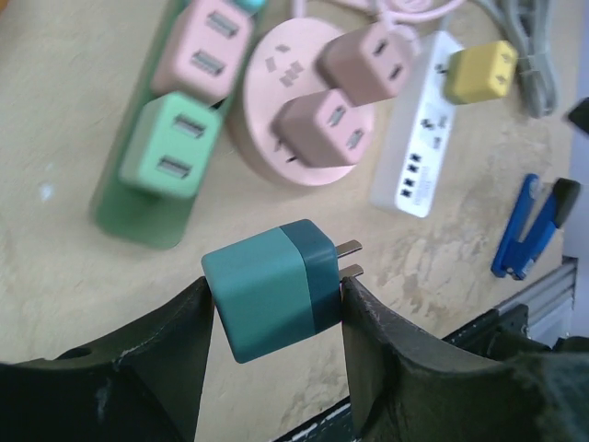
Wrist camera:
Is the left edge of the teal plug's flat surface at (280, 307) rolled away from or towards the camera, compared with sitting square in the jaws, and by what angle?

Towards the camera by 18 degrees.

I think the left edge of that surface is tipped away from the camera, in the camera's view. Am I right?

No.

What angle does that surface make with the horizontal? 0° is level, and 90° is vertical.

22 degrees.

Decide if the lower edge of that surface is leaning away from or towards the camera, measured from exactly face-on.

Away from the camera.

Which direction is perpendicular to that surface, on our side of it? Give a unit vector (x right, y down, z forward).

x=0.31, y=0.42, z=-0.85

